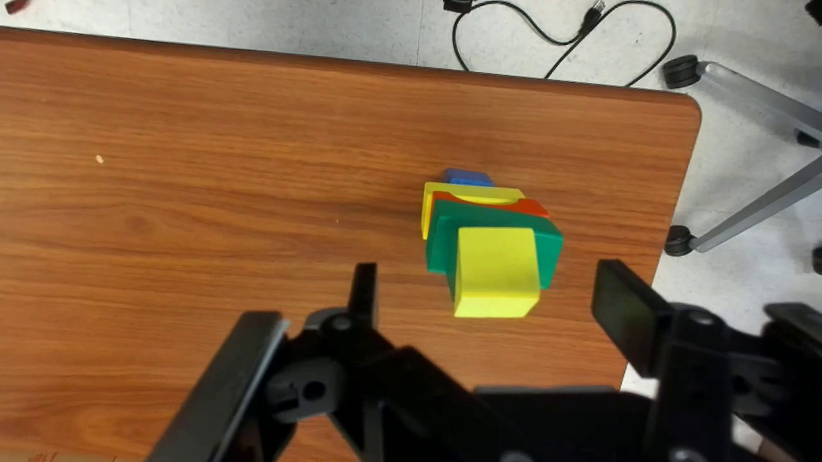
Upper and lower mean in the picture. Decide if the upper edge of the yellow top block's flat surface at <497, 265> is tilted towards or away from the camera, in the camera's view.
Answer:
Away
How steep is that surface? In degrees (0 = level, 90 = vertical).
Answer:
48°
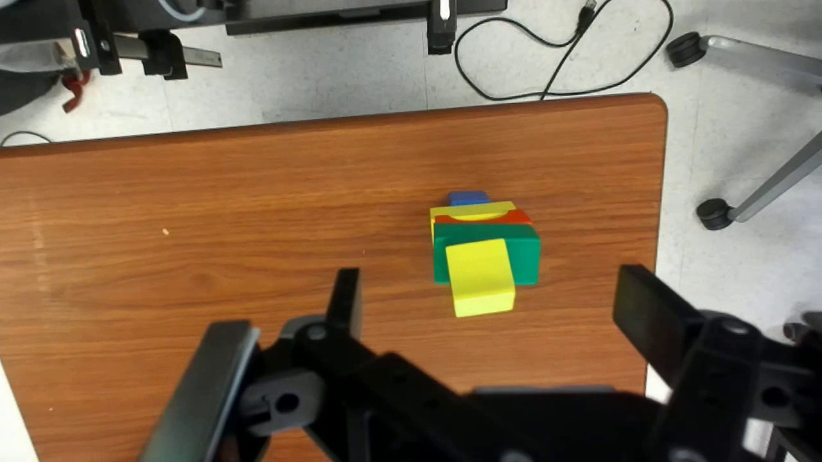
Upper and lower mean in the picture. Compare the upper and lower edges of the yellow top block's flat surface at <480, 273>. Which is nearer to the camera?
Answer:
Lower
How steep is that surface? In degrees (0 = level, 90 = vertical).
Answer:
48°
